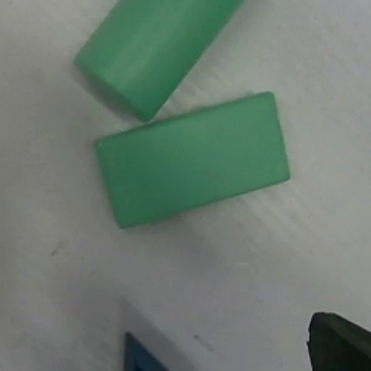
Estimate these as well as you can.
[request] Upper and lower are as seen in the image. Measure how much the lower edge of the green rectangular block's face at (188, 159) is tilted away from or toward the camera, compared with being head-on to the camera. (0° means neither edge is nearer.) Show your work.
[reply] Normal (right, down, forward): (0.18, 0.15, -0.97)
Result: Away by 6 deg.
